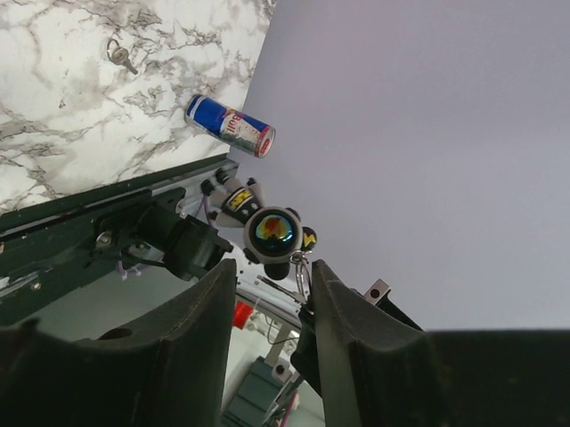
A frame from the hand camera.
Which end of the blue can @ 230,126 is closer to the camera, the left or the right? Right
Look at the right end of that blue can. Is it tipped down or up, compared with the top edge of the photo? Down
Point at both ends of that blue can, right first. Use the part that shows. 270,146 and 188,105
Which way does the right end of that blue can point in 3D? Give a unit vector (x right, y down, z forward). x=0.87, y=0.47, z=-0.16
